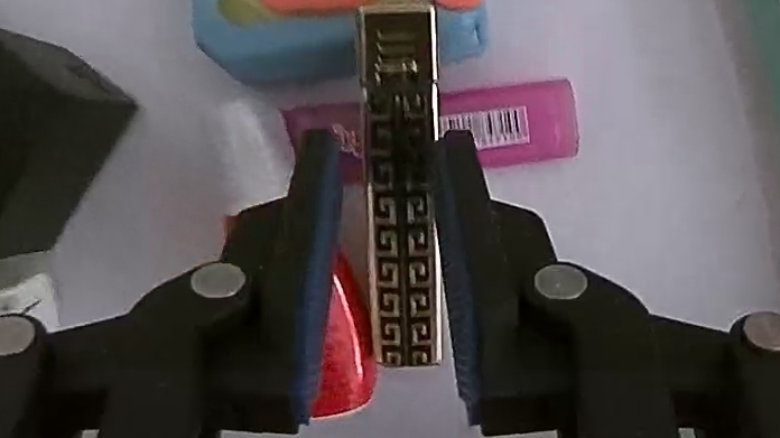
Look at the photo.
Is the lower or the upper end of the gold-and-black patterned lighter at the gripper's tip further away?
Lower.
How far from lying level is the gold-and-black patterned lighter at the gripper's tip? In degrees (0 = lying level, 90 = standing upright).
15°.
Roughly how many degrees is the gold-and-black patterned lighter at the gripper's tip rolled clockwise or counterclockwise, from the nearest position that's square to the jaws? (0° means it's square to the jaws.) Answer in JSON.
{"direction": "CCW", "degrees": 2}
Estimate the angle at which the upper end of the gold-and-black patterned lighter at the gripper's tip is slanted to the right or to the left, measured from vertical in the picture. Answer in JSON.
{"direction": "left", "degrees": 1}
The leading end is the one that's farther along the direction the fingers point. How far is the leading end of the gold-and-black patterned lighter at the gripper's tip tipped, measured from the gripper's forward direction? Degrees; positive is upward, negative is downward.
72
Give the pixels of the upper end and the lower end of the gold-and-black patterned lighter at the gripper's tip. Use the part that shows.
(396, 4) and (405, 366)
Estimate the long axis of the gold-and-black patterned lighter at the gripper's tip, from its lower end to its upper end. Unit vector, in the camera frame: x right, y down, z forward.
x=-0.03, y=-0.95, z=-0.31
